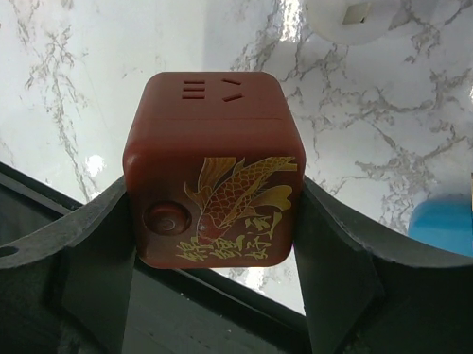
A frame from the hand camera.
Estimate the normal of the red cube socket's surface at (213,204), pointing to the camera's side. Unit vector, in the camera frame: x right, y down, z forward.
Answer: x=0.05, y=0.57, z=-0.82
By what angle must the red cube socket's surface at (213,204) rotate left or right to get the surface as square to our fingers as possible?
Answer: 0 degrees
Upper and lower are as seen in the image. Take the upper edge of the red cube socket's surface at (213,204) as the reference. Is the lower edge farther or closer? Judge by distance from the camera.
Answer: Farther
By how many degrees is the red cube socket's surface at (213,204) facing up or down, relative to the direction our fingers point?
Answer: Up by 23 degrees
